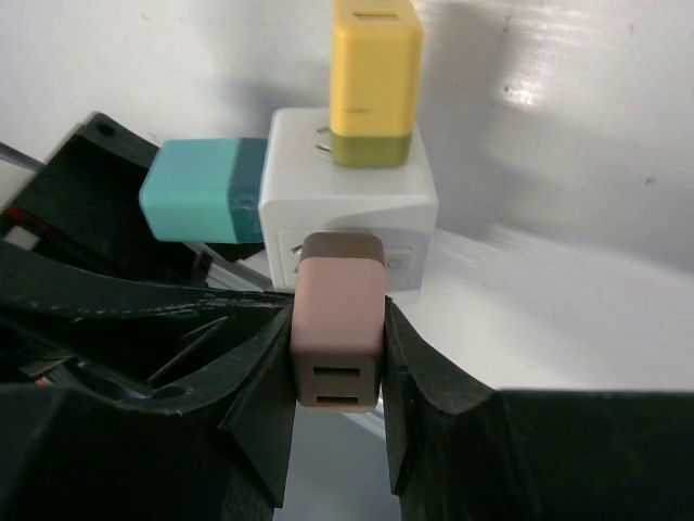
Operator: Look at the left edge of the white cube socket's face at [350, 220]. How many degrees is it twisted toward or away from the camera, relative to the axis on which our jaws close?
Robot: Away from the camera by 1 degree
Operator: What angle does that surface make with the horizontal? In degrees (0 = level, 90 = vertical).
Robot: 34 degrees
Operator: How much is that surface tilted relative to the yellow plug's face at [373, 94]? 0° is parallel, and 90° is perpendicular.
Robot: 3 degrees
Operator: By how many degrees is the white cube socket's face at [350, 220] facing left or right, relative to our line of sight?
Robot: Left by 3 degrees
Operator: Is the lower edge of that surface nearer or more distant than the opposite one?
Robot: More distant
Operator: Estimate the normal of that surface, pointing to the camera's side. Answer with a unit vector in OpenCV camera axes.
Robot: (-0.05, 0.67, -0.74)
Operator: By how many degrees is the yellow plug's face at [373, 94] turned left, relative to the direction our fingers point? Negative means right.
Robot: 1
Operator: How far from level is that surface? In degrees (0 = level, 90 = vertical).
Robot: 35 degrees
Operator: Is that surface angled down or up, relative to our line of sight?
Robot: Down
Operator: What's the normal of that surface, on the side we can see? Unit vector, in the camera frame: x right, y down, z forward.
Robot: (-0.04, 0.70, -0.71)
